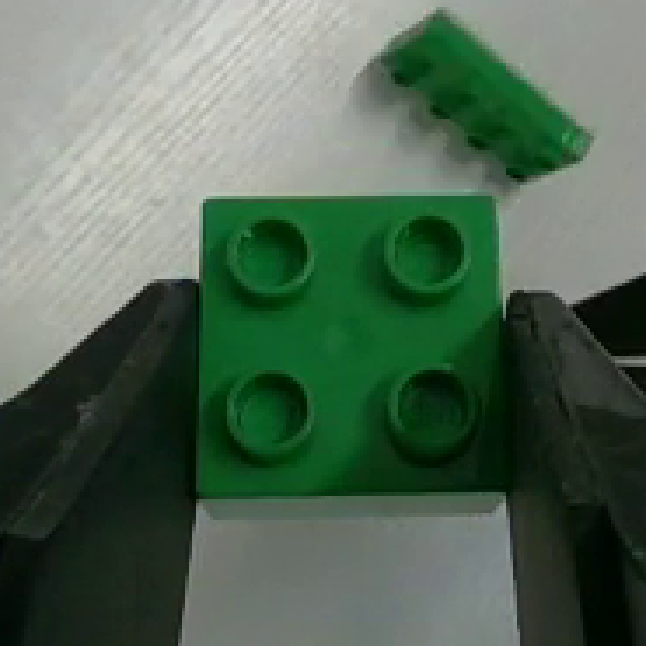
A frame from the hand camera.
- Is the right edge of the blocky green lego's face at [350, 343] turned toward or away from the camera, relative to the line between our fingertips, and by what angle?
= 3 degrees away from the camera.
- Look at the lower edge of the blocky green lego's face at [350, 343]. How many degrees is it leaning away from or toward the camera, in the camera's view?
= 11 degrees toward the camera.
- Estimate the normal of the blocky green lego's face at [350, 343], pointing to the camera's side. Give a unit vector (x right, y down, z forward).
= x=-0.01, y=-0.20, z=-0.98
